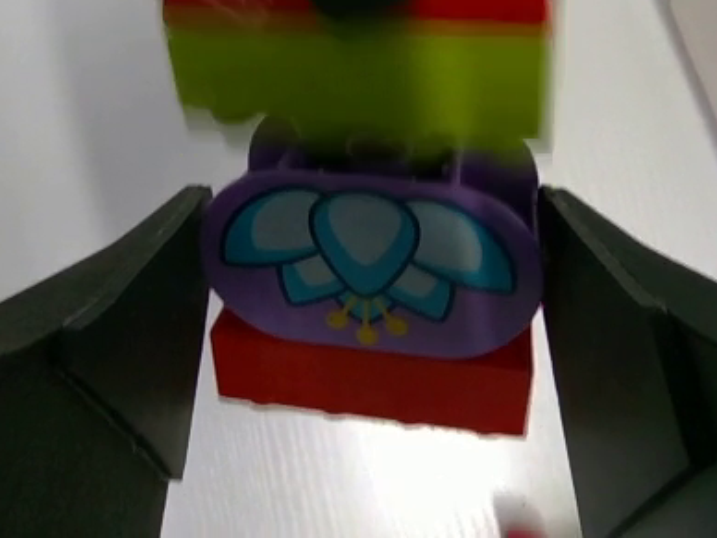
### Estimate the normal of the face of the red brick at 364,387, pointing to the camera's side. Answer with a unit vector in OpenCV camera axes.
x=-0.16, y=0.59, z=-0.79

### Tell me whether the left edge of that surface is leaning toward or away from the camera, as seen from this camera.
Away

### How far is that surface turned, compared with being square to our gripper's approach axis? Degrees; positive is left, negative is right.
8

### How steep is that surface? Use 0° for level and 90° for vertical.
32 degrees

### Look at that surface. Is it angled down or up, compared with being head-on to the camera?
Down

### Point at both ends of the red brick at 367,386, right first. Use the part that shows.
530,406 and 205,366

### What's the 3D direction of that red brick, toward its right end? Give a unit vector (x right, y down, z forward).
x=0.99, y=0.11, z=-0.11

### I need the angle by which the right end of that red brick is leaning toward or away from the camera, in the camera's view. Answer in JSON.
{"direction": "toward", "degrees": 5}

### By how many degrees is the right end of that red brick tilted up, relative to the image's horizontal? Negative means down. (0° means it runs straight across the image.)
-7

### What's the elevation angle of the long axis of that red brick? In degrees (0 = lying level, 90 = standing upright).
11 degrees

